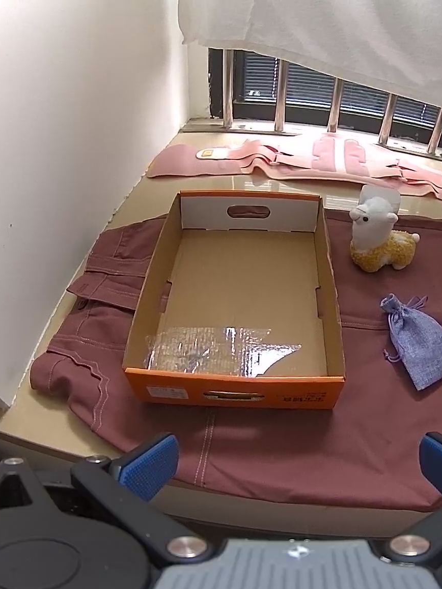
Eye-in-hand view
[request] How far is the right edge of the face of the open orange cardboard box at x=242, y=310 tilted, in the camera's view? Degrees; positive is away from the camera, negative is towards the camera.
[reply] -1
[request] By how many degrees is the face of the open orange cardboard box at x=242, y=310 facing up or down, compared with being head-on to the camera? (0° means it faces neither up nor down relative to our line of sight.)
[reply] 40 degrees up.
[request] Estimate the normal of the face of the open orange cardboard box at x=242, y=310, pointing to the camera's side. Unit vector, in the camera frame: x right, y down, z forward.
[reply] [-0.05, -0.67, -0.74]
